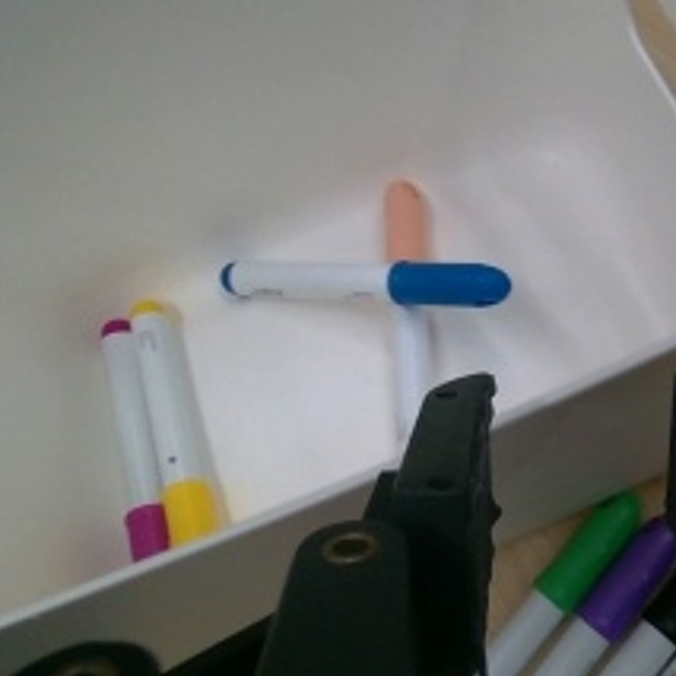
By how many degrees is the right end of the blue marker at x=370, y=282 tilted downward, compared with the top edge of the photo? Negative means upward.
2
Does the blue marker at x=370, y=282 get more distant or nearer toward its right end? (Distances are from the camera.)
Nearer.
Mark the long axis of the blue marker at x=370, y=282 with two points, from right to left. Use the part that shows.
x=509, y=288 and x=220, y=277
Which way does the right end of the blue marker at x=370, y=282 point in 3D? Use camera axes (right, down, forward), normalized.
(0.77, 0.06, -0.64)
